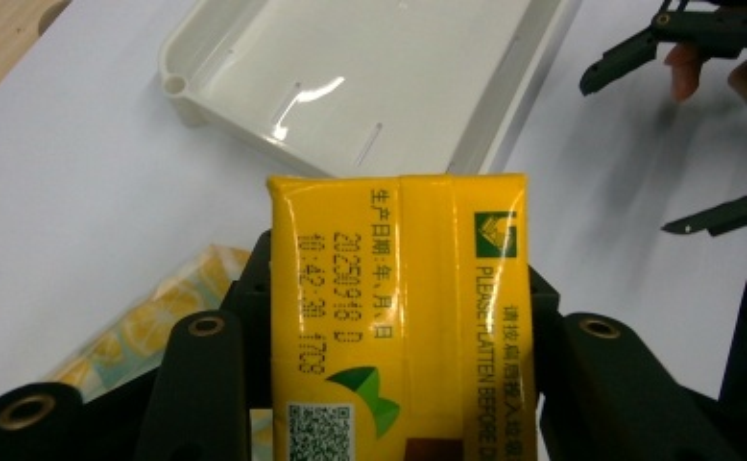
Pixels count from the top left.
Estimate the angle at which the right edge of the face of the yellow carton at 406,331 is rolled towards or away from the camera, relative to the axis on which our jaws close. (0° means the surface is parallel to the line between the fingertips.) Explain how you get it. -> Normal (right, down, forward): x=0.07, y=-0.07, z=-1.00
Line between the fingertips: x=1.00, y=0.00, z=0.08
Result: 1 degree towards the camera
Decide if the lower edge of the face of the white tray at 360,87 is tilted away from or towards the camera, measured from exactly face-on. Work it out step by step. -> Normal (right, down, forward): x=0.11, y=-0.28, z=-0.95
Result: Towards the camera
